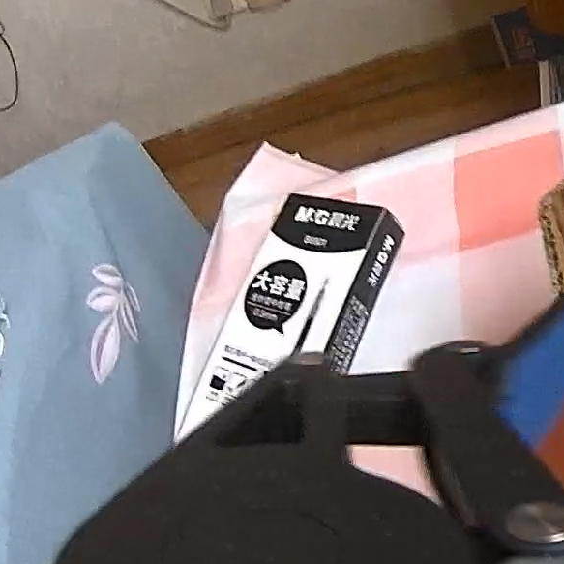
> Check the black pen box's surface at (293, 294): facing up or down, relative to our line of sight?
Up
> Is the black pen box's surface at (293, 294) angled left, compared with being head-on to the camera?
Yes
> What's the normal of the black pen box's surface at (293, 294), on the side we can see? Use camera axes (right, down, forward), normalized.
[-0.52, -0.52, -0.68]
